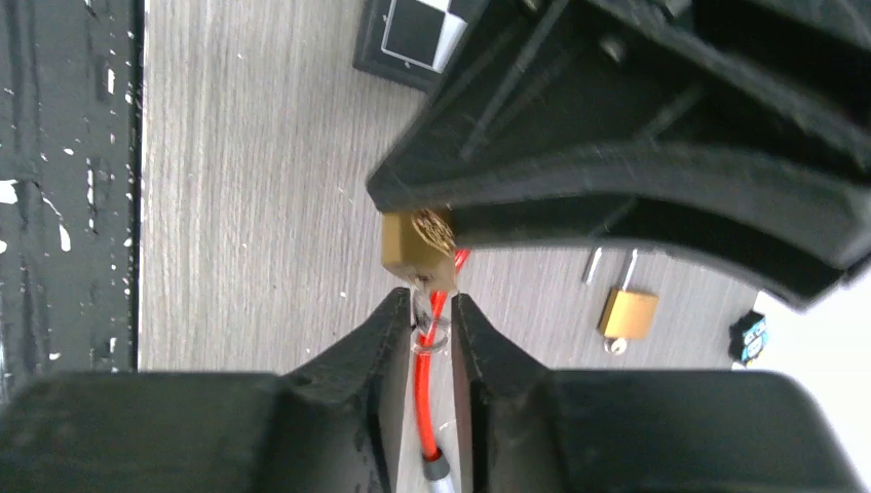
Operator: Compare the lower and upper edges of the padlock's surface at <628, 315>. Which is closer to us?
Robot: Upper
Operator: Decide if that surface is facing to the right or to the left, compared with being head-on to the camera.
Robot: Right
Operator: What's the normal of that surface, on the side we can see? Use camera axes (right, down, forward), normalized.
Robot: [0.40, 0.25, -0.88]
